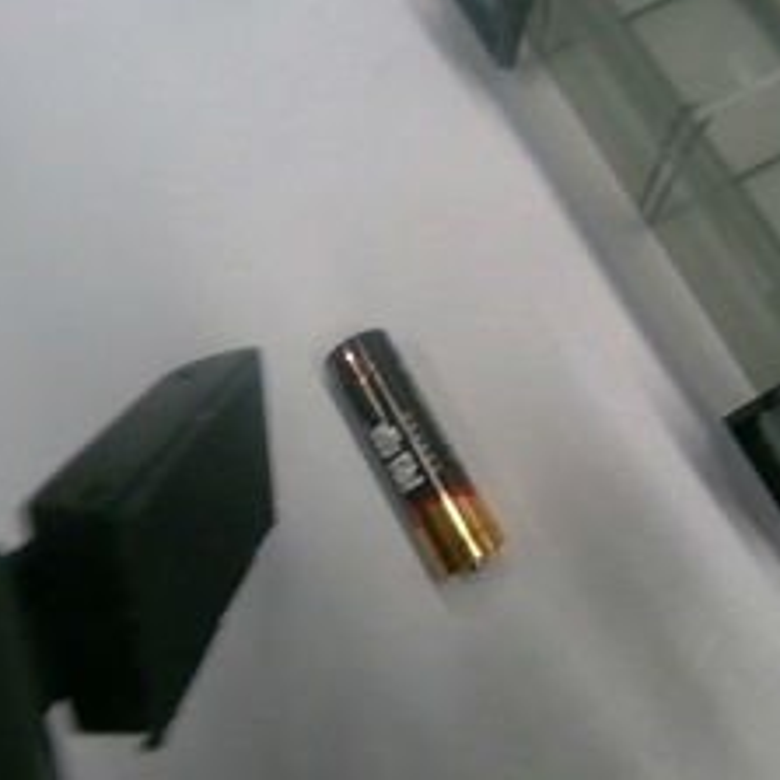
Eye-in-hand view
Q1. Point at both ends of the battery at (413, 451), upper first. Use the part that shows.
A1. (354, 336) and (474, 569)

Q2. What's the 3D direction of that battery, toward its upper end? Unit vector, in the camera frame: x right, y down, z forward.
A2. [-0.45, -0.86, 0.23]

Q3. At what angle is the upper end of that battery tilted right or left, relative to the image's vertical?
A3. 27 deg left

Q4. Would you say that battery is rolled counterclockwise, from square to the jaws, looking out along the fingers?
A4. yep

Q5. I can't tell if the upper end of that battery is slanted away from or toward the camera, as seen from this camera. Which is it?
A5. away from the camera

